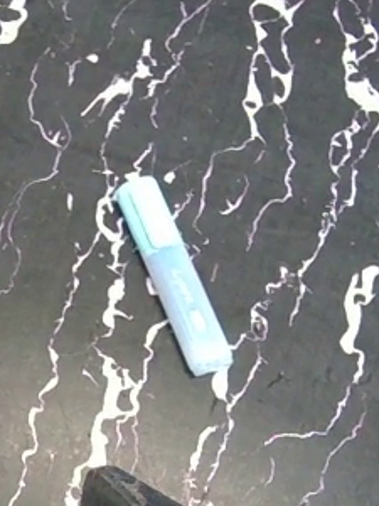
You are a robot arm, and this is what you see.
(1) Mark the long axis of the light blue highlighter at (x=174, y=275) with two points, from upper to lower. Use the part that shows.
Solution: (x=134, y=177) and (x=215, y=372)
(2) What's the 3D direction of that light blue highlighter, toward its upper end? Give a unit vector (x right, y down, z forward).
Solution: x=-0.38, y=-0.90, z=0.20
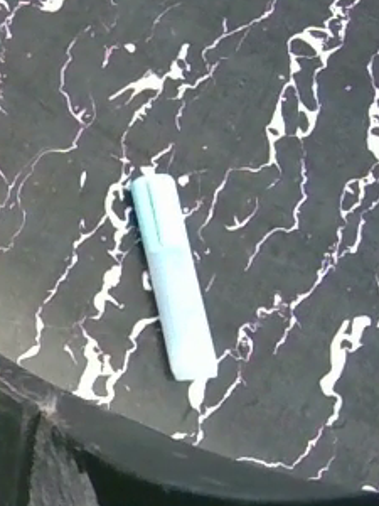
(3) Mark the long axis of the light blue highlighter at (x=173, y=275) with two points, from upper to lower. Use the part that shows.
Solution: (x=150, y=173) and (x=197, y=379)
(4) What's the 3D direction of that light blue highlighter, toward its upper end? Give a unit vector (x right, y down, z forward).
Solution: x=-0.20, y=-0.98, z=0.09
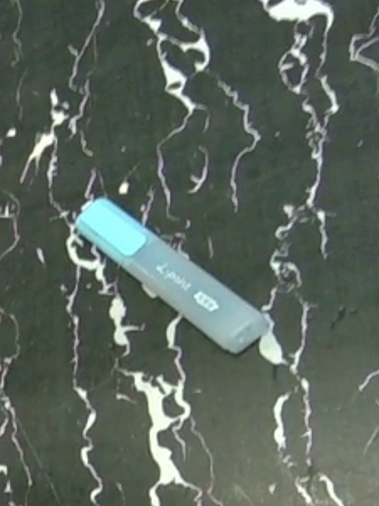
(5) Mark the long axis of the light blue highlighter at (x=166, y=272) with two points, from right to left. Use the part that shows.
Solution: (x=256, y=340) and (x=84, y=209)
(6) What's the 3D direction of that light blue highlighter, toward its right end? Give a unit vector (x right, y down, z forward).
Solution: x=0.71, y=0.60, z=-0.36
